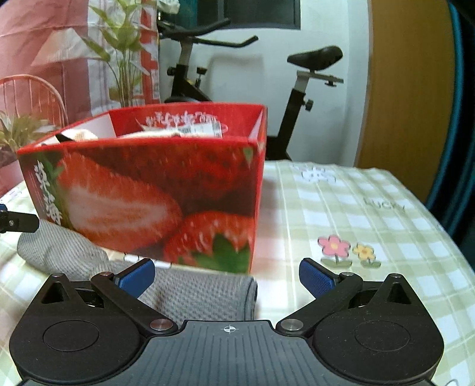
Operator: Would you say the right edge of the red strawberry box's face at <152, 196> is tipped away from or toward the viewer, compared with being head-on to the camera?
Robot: toward the viewer
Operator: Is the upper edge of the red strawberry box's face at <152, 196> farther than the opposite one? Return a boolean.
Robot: false
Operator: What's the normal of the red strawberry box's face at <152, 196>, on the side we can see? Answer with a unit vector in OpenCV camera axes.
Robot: [-0.14, 0.48, -0.87]
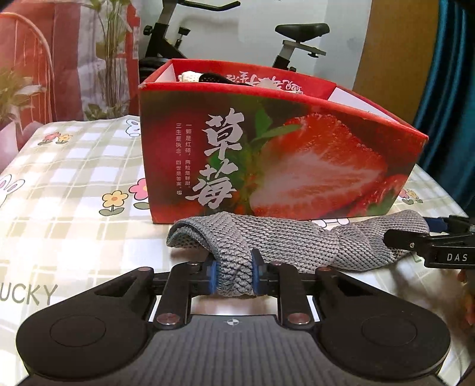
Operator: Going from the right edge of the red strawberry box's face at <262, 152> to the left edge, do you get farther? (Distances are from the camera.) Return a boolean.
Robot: false
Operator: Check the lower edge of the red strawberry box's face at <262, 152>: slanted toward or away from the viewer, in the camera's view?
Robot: away from the viewer
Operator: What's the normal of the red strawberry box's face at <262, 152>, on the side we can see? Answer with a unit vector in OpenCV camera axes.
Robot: [0.17, 0.62, -0.77]
